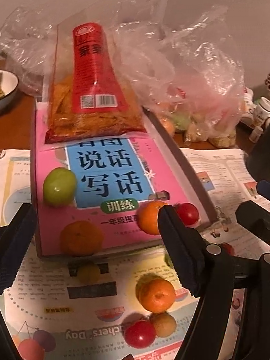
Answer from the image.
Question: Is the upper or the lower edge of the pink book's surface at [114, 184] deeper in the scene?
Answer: Upper.

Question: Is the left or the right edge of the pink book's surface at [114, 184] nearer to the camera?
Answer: Left.

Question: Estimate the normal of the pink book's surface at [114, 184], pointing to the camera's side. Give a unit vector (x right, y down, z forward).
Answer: (0.27, -0.64, -0.72)

